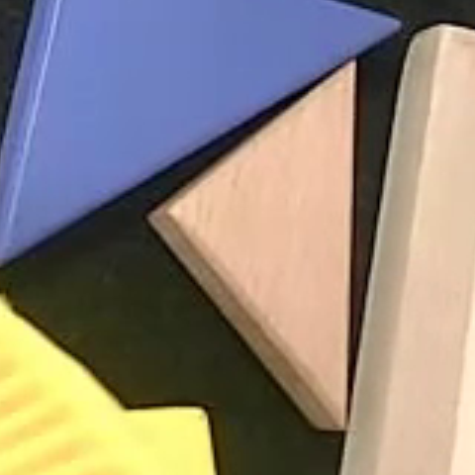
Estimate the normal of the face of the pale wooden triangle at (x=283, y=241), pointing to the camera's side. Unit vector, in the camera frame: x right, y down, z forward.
x=0.47, y=-0.09, z=-0.88

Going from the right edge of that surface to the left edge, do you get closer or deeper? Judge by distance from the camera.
Closer

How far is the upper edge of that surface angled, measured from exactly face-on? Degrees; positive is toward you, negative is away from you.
-6

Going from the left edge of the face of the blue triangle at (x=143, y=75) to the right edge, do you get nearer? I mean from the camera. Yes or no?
No

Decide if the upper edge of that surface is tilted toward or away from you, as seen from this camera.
Away

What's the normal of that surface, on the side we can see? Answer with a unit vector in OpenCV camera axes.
x=0.45, y=-0.08, z=-0.89

